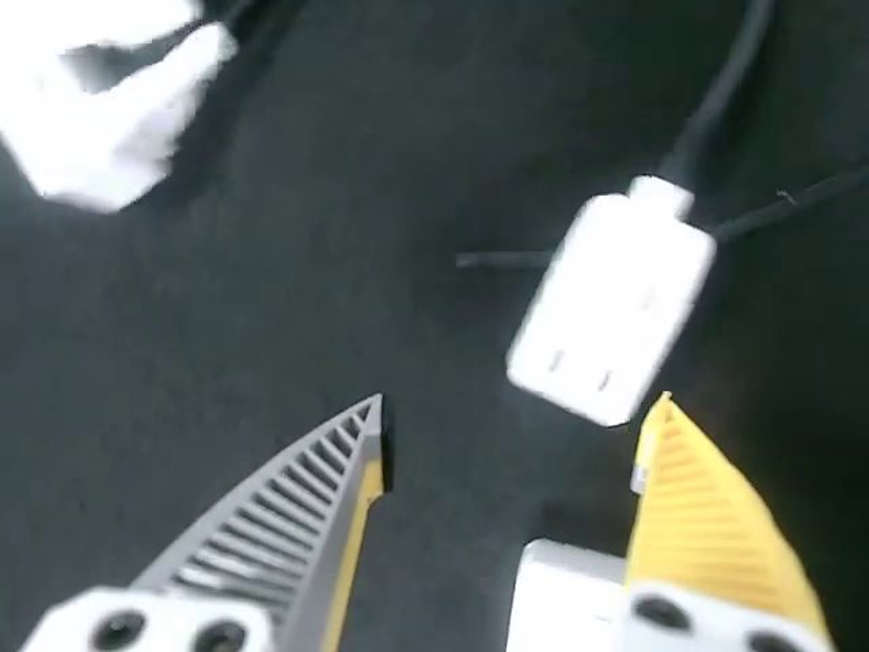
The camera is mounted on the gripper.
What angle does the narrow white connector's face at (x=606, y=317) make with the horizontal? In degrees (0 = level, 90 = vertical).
2 degrees.
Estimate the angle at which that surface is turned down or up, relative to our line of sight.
Down by 2 degrees.
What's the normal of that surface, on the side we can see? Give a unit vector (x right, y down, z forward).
x=-0.19, y=0.04, z=-0.98
